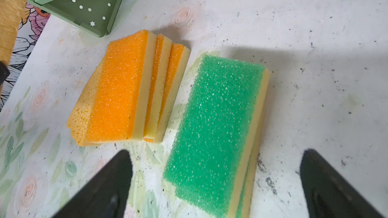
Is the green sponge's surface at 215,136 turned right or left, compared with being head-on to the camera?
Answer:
Left
